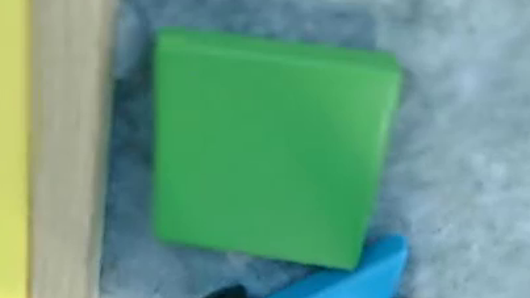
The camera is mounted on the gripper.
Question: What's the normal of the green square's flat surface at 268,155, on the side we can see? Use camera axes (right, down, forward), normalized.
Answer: (-0.08, 0.42, -0.90)

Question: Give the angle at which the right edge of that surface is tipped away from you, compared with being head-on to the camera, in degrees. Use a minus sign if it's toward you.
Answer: -5

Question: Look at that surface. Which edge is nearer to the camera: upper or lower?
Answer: upper

